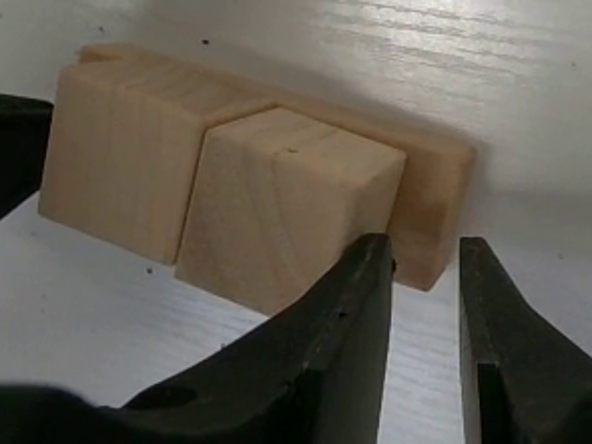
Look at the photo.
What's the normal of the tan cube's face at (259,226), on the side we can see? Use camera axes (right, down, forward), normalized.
x=-0.39, y=0.25, z=-0.89
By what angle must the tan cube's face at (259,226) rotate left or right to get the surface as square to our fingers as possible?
Turn it 15 degrees right
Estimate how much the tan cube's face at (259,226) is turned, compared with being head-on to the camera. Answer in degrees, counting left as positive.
26
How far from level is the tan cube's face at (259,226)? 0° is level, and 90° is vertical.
2 degrees
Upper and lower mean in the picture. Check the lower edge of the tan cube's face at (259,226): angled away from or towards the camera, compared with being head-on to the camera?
Away
